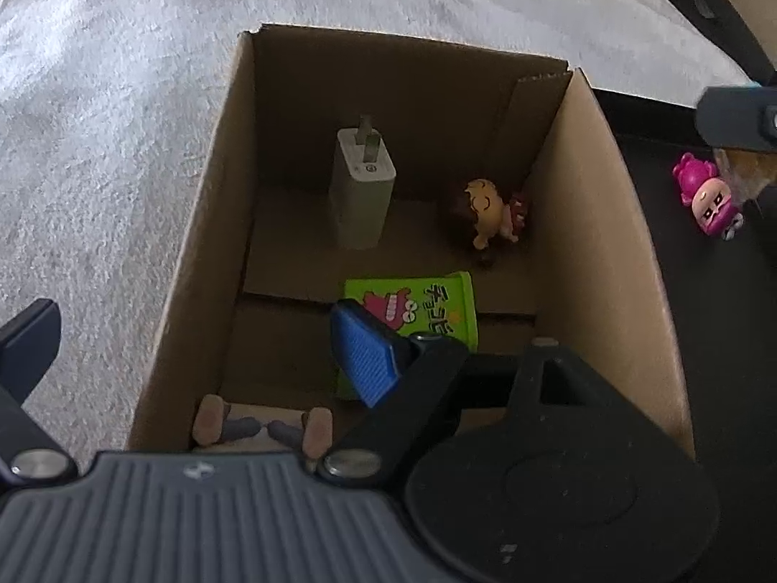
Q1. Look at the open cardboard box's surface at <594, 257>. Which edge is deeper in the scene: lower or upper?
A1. Upper

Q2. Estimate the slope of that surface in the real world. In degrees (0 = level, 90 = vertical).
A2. 87°

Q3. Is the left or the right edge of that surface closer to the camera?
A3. Right

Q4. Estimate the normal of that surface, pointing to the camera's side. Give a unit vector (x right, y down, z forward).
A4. x=-0.98, y=-0.11, z=-0.19

